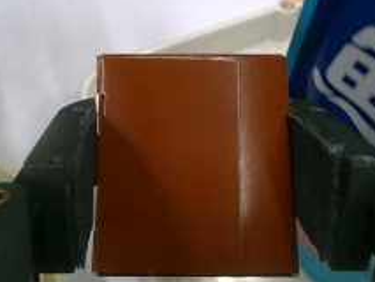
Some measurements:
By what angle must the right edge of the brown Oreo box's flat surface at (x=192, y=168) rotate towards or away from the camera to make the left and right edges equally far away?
turn it 4° towards the camera

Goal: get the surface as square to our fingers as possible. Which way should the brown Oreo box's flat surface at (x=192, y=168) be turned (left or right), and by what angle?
0°

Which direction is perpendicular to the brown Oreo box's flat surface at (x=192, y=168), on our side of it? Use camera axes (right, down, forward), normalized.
[0.06, -0.03, -1.00]

